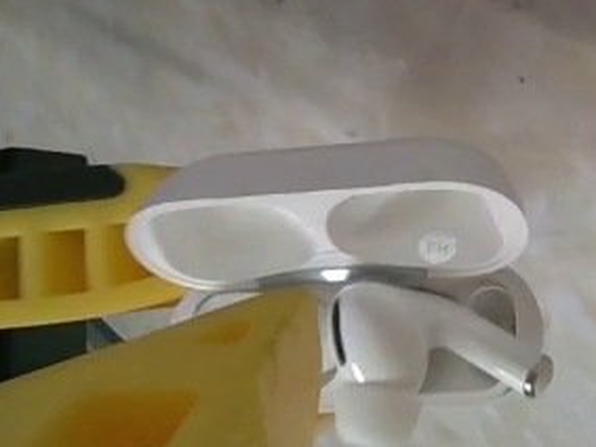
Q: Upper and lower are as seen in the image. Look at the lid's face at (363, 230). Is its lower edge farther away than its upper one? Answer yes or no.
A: Yes.
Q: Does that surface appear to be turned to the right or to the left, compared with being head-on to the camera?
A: Left.
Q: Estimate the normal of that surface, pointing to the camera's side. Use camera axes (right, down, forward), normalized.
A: [-0.22, 0.72, -0.65]
